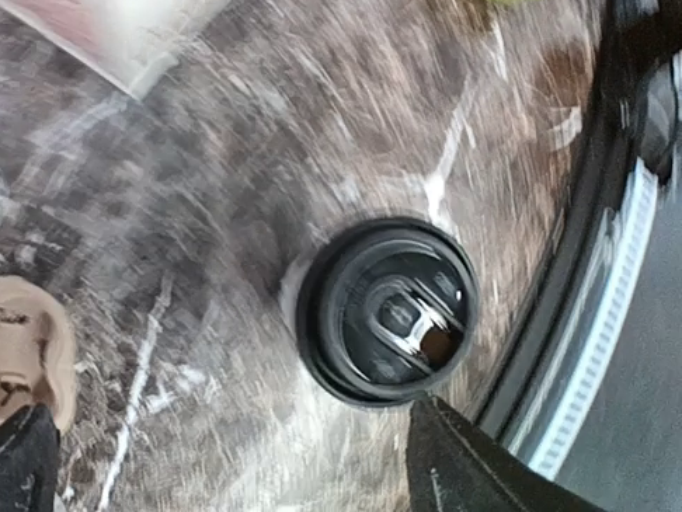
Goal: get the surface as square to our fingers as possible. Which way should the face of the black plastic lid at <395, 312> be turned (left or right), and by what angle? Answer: Turn it 2° left
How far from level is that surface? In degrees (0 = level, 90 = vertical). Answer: 2°
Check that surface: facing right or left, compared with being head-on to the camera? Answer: Right
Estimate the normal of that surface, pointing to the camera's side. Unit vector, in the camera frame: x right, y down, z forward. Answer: x=0.26, y=-0.04, z=-0.96
